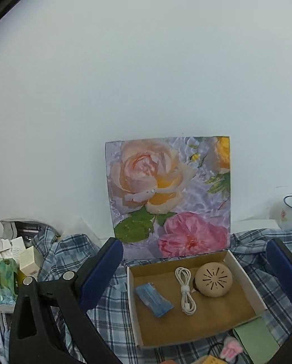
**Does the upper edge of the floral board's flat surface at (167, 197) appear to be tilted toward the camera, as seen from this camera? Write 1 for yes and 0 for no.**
1

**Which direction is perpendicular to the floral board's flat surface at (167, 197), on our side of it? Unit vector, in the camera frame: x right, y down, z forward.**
x=-0.10, y=0.10, z=-0.99

